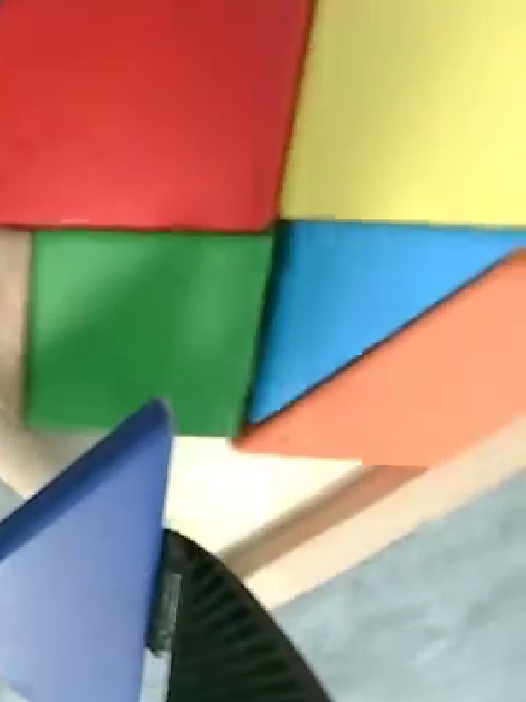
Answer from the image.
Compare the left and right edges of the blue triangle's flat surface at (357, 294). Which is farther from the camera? right
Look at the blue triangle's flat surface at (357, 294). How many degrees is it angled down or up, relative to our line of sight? down by 20 degrees
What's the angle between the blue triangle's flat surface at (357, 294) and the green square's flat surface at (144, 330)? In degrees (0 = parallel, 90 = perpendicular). 1 degree
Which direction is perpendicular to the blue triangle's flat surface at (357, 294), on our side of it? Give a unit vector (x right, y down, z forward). [0.23, 0.39, -0.89]
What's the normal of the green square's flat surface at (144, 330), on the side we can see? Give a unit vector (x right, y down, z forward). [0.22, 0.40, -0.89]
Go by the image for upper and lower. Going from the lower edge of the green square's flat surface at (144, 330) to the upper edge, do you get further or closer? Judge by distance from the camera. closer
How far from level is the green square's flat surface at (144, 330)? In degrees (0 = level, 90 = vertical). 0 degrees
